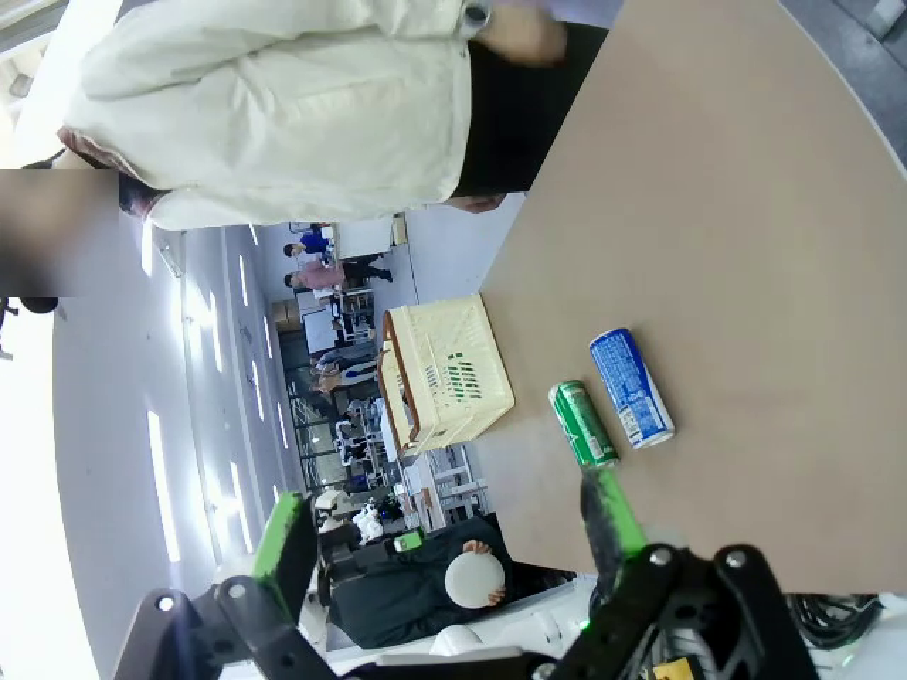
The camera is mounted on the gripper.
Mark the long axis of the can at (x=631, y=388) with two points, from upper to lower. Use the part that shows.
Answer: (x=605, y=333) and (x=656, y=443)
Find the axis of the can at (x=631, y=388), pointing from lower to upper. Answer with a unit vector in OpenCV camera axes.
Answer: x=-0.30, y=-0.84, z=0.45
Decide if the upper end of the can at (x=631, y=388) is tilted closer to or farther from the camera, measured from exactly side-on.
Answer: farther
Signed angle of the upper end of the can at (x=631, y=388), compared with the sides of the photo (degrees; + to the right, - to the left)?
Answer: -25
